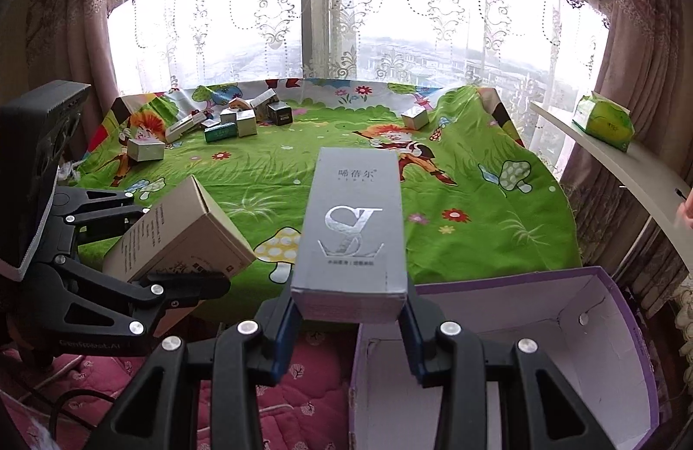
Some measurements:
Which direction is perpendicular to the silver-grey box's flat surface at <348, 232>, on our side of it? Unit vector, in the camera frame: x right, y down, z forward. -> x=-0.03, y=-0.59, z=-0.81
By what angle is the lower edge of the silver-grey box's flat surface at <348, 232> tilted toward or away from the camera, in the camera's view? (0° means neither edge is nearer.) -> 35 deg toward
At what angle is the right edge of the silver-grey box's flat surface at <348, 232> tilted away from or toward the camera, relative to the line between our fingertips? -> 2 deg toward
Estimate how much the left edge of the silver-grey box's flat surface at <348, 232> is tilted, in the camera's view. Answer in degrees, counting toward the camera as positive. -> -2
